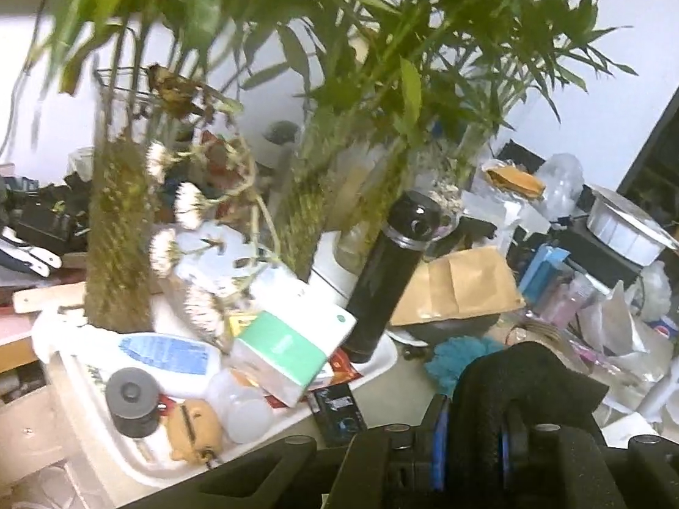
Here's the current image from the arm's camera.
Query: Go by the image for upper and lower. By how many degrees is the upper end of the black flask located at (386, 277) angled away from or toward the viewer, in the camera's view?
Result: toward by 28 degrees
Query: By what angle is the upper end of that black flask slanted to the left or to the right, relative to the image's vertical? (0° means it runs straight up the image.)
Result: right by 22 degrees
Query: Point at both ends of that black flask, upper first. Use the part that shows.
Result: (422, 193) and (352, 362)
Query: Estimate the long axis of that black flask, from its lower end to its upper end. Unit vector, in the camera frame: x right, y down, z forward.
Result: [0.30, -0.85, -0.44]
